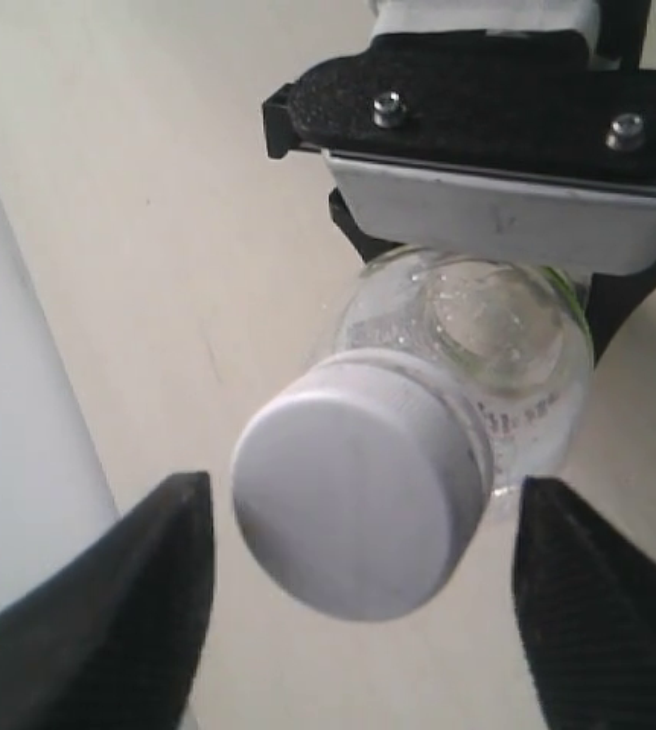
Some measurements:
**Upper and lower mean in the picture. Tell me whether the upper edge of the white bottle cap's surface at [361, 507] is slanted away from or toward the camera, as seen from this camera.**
Toward the camera

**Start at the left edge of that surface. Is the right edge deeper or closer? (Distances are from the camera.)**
Closer

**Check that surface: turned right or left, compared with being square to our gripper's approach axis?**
Left

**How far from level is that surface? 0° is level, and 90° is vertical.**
13°

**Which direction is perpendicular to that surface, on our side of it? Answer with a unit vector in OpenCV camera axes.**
[-0.47, 0.20, -0.86]

